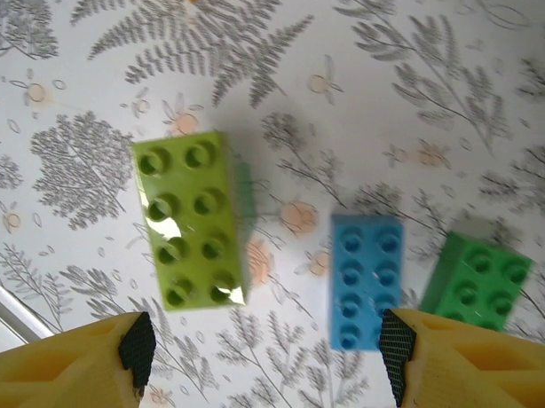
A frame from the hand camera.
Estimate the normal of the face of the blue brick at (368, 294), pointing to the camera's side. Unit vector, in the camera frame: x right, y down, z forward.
x=-0.06, y=0.18, z=-0.98

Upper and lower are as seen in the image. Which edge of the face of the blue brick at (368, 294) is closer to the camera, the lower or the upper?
Upper.

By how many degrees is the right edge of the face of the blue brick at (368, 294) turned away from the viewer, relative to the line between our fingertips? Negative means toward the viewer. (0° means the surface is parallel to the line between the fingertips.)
-5

